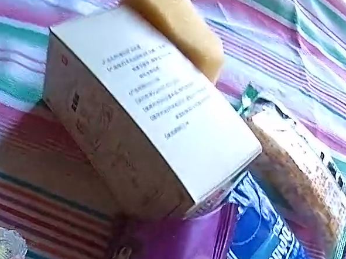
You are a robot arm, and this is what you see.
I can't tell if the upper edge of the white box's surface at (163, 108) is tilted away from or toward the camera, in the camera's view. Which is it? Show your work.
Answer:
Normal (right, down, forward): x=0.37, y=-0.54, z=-0.76
Result: away
